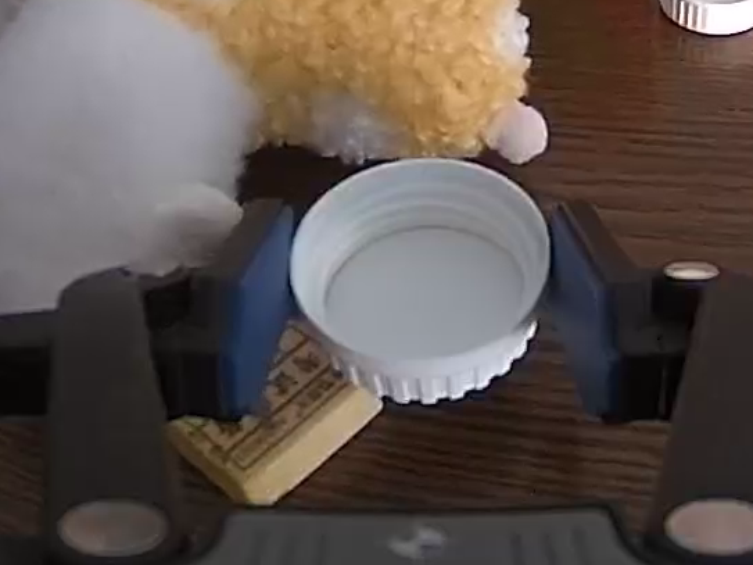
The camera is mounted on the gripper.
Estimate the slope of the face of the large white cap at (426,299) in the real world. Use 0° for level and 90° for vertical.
3 deg
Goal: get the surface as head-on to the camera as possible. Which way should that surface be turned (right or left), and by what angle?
turn it 10 deg right
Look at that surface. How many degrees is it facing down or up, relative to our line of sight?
41 deg up
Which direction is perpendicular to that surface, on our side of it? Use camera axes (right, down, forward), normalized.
(-0.16, -0.66, -0.73)
